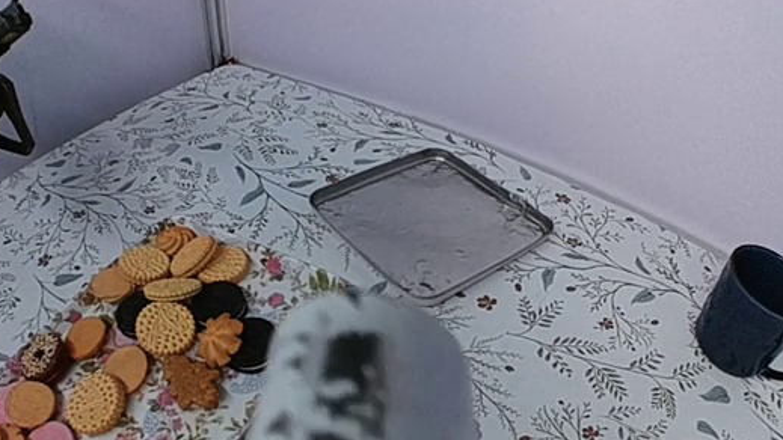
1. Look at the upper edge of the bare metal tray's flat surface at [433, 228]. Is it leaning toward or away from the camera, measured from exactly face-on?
away
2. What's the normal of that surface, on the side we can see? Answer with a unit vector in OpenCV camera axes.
(0.04, -0.79, -0.61)
